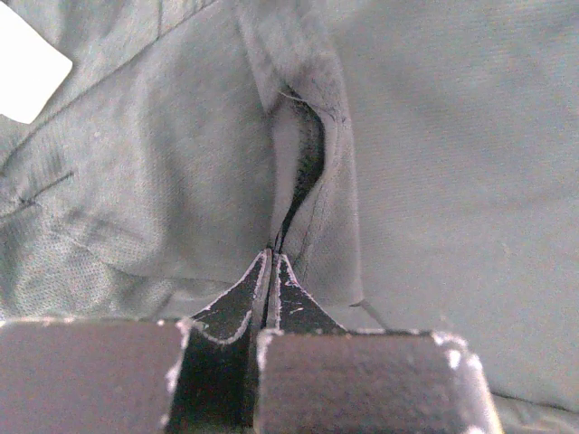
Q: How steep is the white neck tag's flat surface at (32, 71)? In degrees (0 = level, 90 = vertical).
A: 1 degree
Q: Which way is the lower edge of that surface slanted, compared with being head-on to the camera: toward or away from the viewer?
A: Away
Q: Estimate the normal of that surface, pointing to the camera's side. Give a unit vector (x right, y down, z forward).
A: (0.16, 0.49, -0.86)
